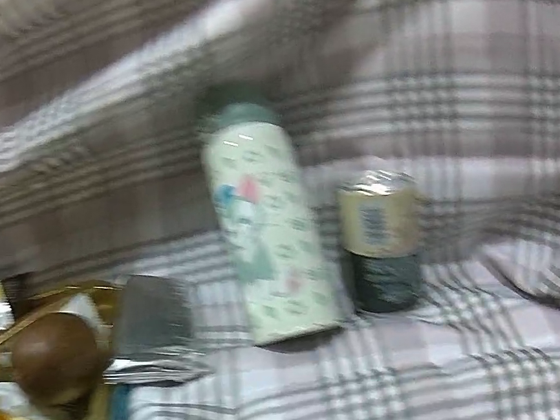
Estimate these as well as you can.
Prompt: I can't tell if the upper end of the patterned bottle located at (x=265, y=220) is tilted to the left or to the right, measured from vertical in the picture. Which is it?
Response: Left

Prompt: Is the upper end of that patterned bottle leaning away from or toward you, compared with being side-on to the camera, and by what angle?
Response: 17 deg away

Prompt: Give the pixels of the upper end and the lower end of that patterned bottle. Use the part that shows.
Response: (x=222, y=105) and (x=303, y=338)

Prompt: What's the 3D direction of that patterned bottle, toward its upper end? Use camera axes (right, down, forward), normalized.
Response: [-0.30, -0.91, 0.28]

